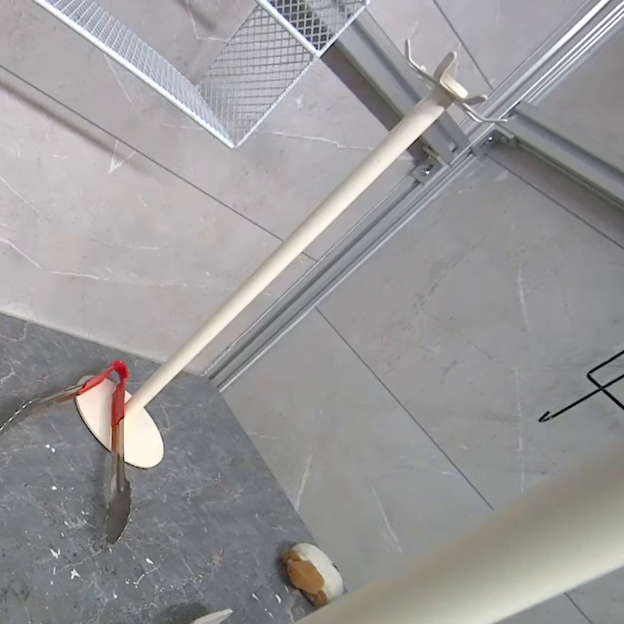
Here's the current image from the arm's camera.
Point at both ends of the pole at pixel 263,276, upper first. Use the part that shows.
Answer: 460,78 and 127,413
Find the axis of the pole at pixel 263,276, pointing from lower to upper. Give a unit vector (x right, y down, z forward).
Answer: x=0.72, y=-0.67, z=-0.21
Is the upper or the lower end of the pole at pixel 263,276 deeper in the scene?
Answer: Lower.
